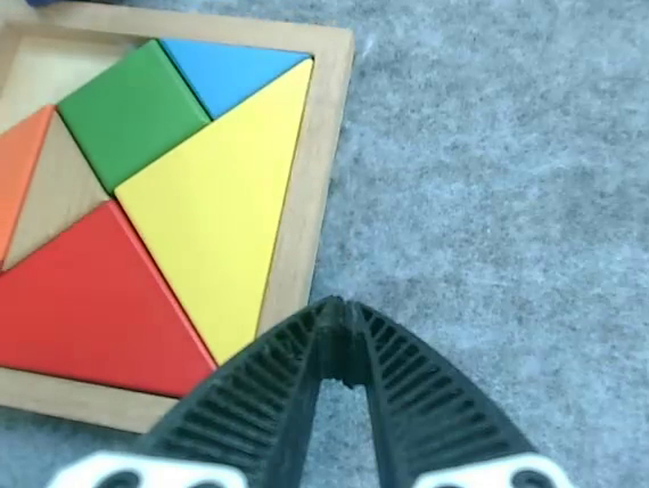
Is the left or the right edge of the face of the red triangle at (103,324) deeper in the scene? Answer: left
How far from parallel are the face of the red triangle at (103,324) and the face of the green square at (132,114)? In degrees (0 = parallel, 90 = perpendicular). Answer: 3°
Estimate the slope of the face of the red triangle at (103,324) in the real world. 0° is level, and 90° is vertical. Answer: 1°
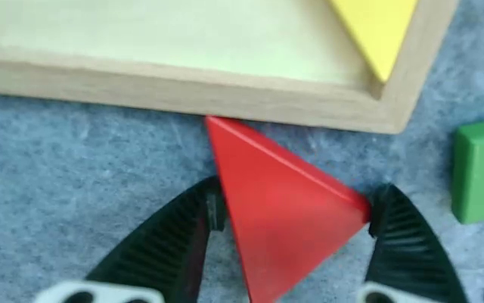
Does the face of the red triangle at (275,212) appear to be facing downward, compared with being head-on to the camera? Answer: yes
